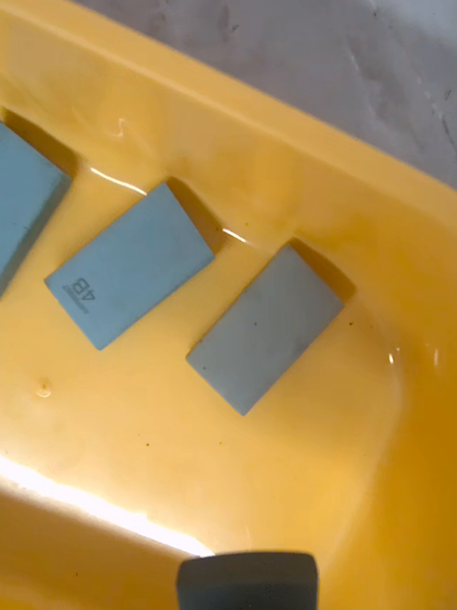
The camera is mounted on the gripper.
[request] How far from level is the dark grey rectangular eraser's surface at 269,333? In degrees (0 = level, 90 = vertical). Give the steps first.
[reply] Normal (right, down, forward): x=-0.03, y=0.06, z=-1.00
Up: x=-0.02, y=0.04, z=-1.00
Result: 1°
